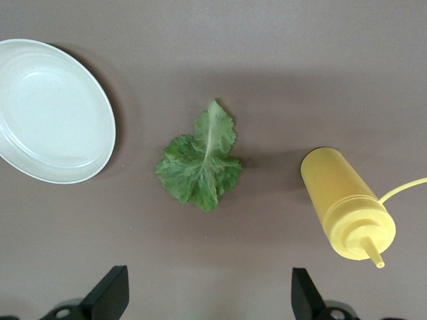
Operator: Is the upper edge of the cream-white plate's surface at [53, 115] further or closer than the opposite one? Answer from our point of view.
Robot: closer
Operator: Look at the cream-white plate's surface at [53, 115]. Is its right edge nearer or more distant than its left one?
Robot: nearer
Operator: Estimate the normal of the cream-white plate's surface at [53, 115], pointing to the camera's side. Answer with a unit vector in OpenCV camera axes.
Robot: [-0.12, 0.37, -0.92]
